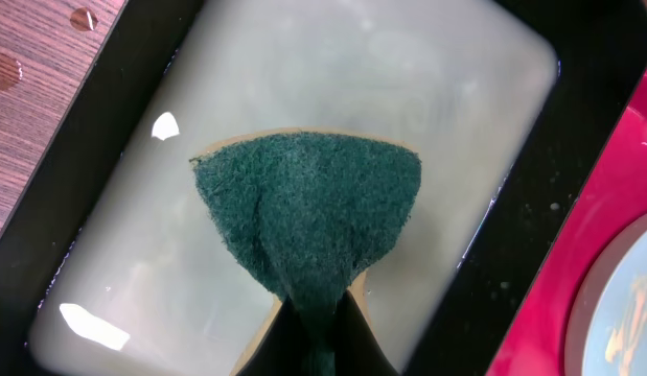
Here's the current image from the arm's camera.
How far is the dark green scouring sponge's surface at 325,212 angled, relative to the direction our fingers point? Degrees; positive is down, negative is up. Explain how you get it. Normal (right, down, forward): x=0.09, y=-0.01, z=-1.00
Fingers: x=0.00, y=-0.44, z=0.90
Result: -27
